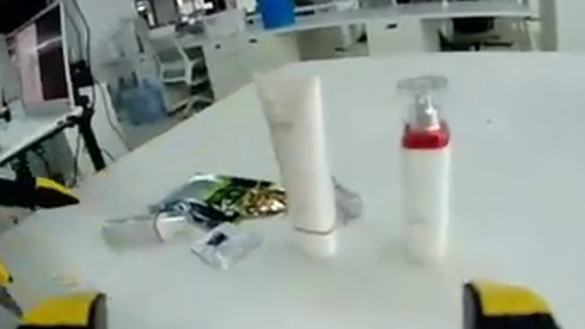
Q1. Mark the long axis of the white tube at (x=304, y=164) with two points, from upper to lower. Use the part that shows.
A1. (x=287, y=69) and (x=320, y=258)

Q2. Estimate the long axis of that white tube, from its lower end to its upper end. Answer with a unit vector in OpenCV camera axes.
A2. (-0.17, -0.90, -0.40)

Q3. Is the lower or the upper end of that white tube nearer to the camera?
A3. Upper

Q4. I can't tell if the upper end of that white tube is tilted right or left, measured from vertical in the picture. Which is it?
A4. Left

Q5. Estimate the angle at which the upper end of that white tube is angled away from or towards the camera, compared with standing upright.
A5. Away by 3 degrees

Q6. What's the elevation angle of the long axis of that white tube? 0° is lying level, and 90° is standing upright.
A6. 87 degrees

